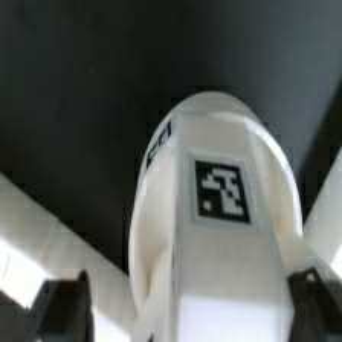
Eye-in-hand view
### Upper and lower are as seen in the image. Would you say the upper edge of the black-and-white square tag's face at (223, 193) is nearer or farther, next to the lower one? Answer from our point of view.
farther

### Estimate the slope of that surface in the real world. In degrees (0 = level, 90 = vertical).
75 deg

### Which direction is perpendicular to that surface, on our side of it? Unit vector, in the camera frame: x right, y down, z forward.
x=0.07, y=-0.80, z=-0.59

